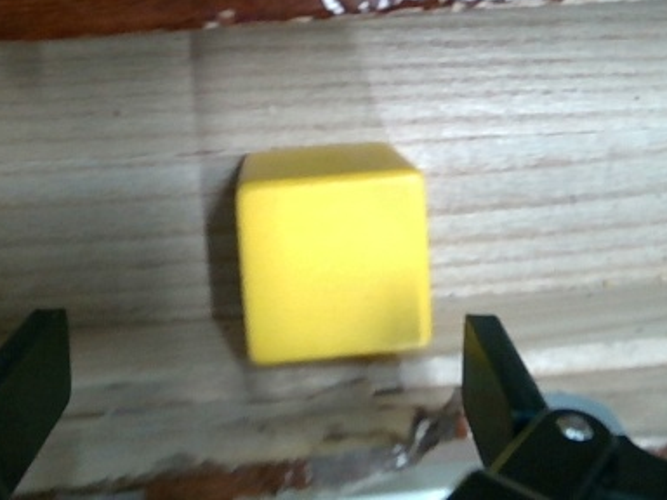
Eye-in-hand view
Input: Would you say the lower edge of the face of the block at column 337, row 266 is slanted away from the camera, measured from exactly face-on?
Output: yes
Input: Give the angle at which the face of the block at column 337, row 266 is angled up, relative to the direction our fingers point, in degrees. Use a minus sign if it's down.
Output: 3
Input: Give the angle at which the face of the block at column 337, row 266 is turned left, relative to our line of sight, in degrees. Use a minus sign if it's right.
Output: -5
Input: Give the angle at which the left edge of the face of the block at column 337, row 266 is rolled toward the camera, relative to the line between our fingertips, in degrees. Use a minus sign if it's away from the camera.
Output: 3
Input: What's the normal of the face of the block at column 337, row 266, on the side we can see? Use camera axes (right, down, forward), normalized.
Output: x=0.08, y=0.29, z=-0.95
